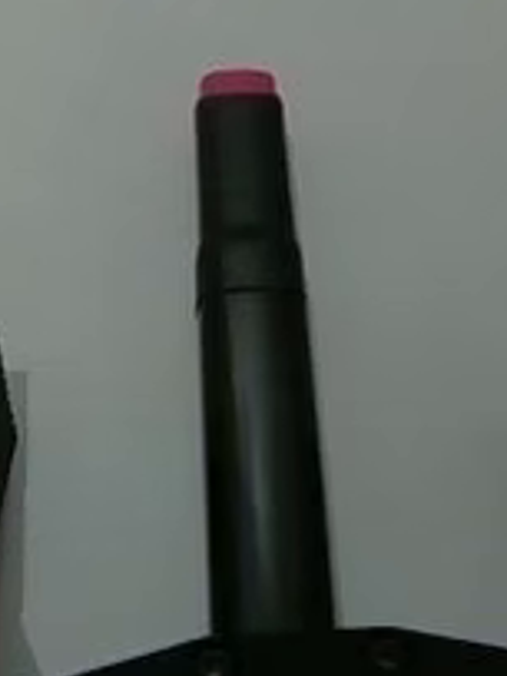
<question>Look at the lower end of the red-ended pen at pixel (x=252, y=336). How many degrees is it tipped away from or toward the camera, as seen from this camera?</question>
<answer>Toward by 21 degrees.</answer>
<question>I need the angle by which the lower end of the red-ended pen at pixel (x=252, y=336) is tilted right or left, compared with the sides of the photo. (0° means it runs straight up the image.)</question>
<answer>Right by 5 degrees.</answer>
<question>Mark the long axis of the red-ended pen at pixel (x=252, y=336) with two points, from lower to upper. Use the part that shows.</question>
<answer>(x=278, y=631) and (x=229, y=70)</answer>
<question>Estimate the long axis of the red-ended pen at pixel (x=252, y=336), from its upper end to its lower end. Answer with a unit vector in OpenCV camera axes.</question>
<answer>x=0.08, y=0.94, z=-0.34</answer>
